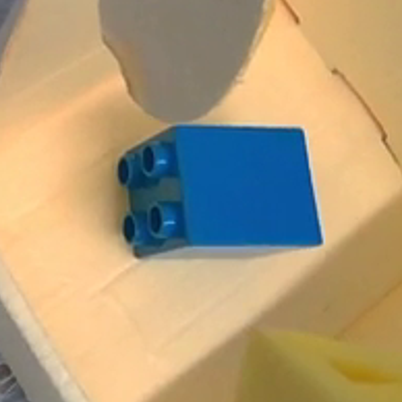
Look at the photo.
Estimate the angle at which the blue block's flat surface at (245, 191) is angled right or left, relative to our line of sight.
Right by 32 degrees.
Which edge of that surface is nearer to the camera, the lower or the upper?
The lower edge.
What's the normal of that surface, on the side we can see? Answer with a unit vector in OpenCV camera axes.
[0.48, -0.17, -0.86]
